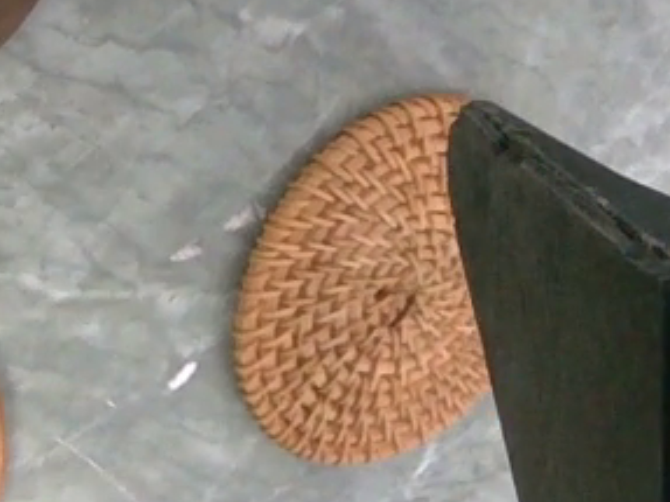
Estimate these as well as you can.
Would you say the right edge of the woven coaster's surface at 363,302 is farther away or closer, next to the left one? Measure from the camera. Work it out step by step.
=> Normal (right, down, forward): (0.55, 0.42, -0.72)
Result: farther away
